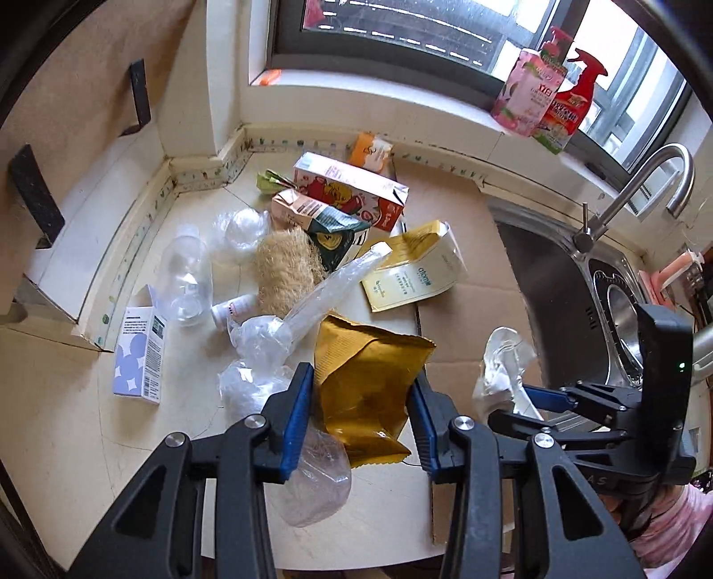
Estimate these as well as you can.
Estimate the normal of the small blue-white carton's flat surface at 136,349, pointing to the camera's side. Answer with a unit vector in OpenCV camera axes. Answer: [0.20, -0.51, -0.83]
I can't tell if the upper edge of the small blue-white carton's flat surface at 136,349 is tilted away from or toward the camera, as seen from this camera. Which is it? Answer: Away
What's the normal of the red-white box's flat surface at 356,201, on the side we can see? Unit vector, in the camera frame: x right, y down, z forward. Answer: [-0.29, 0.80, -0.52]
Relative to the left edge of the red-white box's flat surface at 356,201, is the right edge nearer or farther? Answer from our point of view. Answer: Nearer
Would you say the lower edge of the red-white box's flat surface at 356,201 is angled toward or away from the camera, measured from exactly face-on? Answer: Away
